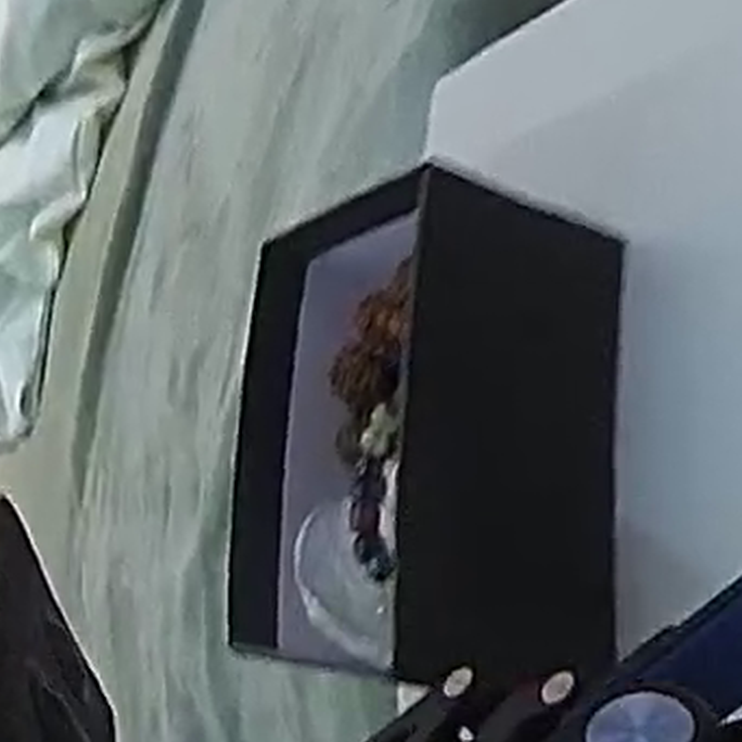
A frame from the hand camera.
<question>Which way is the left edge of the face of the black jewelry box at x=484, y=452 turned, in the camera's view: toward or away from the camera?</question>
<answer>toward</answer>
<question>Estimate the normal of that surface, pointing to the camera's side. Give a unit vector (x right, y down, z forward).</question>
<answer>[0.46, -0.13, -0.88]</answer>
